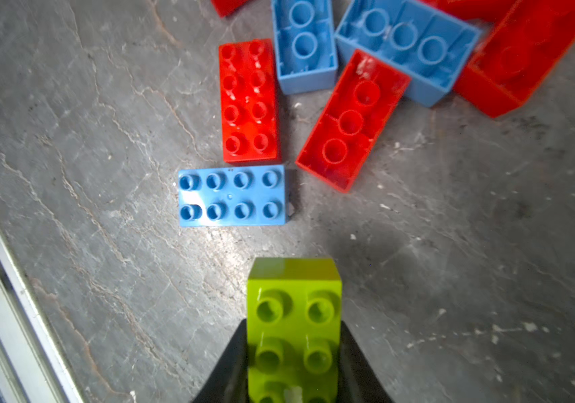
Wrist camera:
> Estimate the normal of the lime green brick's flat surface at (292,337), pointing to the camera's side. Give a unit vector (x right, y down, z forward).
[-0.02, 0.00, -1.00]
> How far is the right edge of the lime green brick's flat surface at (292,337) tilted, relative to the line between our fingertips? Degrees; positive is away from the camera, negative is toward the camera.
0
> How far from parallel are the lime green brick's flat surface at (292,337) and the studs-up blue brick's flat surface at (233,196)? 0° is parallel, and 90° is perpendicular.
7 degrees
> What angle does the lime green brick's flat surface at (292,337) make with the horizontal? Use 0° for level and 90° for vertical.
7 degrees
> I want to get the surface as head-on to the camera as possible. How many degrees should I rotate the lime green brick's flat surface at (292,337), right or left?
0 degrees
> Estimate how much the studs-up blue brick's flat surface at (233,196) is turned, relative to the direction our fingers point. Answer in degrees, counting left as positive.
8
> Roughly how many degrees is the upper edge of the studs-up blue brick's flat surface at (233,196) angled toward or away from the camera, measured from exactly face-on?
1 degree away from the camera
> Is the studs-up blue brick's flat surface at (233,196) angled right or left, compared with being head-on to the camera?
Left
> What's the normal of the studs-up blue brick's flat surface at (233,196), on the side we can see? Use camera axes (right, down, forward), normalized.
[-0.14, 0.00, -0.99]
